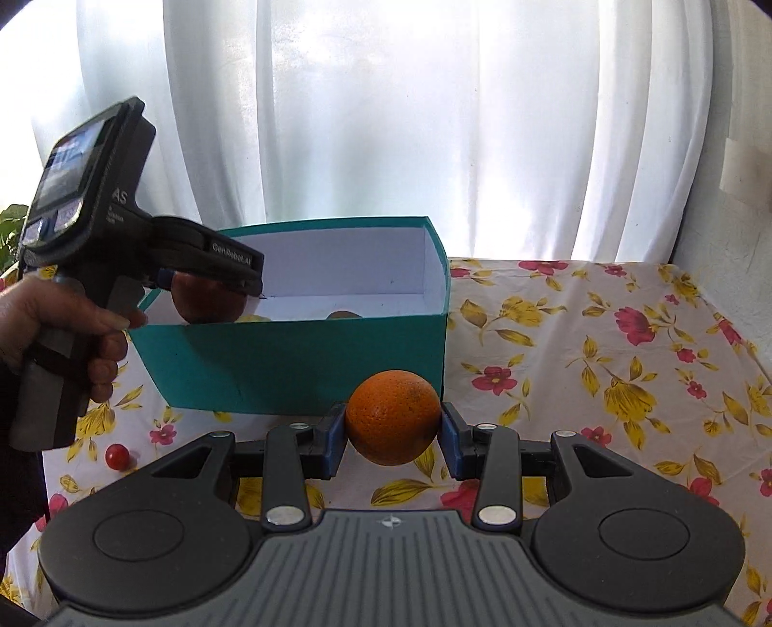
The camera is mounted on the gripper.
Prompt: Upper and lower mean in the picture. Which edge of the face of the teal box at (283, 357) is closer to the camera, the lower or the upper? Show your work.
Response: Normal (right, down, forward): (-0.01, 0.58, -0.81)
Result: Upper

